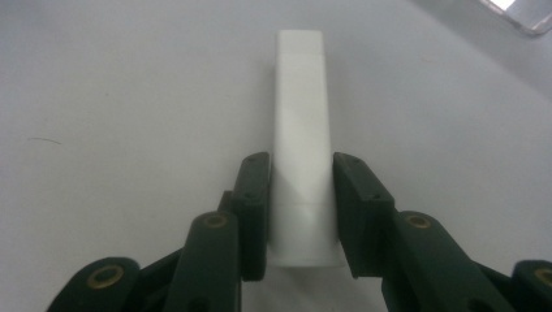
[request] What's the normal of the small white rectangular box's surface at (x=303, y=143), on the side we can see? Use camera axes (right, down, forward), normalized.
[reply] x=0.02, y=-0.34, z=-0.94
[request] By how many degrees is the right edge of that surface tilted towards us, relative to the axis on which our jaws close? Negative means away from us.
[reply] -1
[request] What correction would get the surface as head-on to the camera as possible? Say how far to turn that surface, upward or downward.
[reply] Turn it 22° downward
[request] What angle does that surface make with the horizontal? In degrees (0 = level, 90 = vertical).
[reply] 4°
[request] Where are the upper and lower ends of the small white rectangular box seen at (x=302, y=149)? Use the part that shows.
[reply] (x=301, y=29) and (x=304, y=267)
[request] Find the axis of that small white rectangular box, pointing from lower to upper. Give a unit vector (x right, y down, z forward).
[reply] x=0.02, y=-0.94, z=0.34
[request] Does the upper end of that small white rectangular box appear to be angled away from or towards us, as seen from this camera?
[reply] Away from us
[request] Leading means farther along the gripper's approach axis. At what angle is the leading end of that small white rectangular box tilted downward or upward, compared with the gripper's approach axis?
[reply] 52° upward
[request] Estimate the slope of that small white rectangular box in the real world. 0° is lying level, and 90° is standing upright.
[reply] 4°
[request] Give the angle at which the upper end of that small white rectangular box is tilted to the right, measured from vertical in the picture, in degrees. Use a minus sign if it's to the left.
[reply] -1
